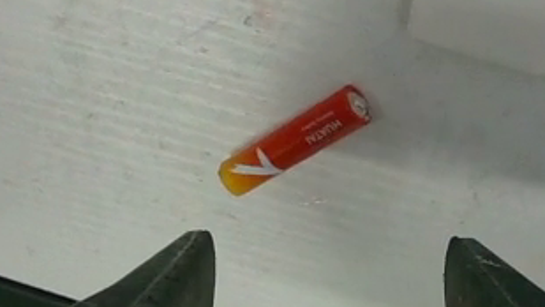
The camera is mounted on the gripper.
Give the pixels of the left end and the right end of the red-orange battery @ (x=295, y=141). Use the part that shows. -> (x=222, y=183) and (x=366, y=100)
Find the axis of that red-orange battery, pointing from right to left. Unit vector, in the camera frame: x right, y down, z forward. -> x=-0.75, y=0.43, z=0.51
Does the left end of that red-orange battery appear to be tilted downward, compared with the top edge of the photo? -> Yep.
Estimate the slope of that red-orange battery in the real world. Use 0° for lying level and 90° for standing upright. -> 4°.
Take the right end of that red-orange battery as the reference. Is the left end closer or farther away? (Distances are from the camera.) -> Farther away.
